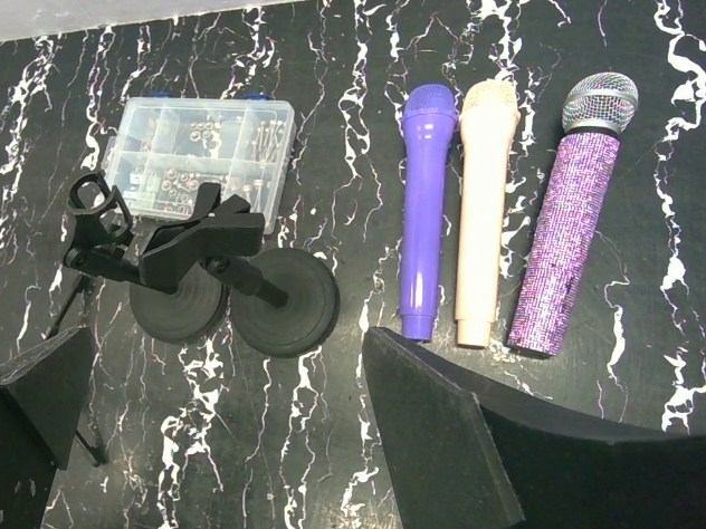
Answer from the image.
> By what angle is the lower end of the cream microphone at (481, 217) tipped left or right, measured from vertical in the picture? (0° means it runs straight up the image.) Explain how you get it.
Ends: lower (474, 346); upper (487, 80)
Result: 3° left
